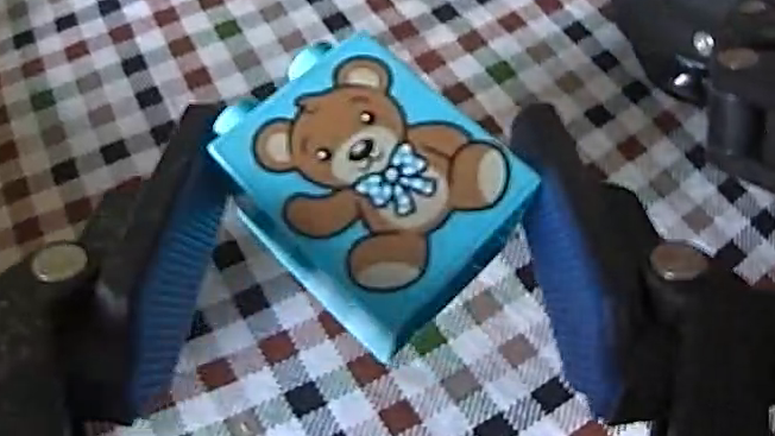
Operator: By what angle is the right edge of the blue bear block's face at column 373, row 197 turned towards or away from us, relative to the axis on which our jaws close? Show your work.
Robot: Normal (right, down, forward): [0.05, -0.35, -0.94]
Line between the fingertips: [1.00, 0.00, 0.04]
Result: Away by 1 deg.
